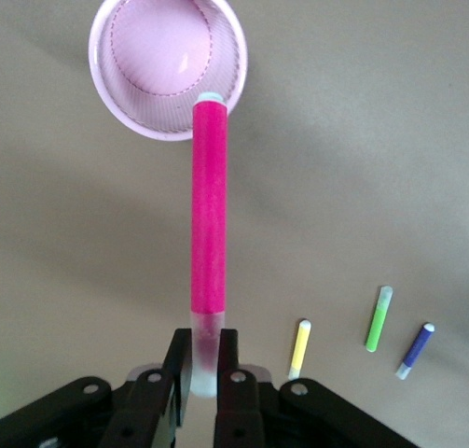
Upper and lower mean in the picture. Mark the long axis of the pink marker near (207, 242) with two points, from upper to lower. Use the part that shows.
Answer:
(209, 92) and (206, 396)
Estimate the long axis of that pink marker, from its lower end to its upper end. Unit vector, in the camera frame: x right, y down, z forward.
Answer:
[0.01, -1.00, -0.02]
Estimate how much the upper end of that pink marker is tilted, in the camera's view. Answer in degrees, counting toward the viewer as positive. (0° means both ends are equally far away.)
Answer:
5
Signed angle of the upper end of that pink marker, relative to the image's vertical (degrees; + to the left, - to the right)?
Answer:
-1
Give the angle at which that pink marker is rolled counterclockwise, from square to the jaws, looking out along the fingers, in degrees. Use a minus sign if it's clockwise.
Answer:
-2
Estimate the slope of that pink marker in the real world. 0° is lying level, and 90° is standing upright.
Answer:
31°
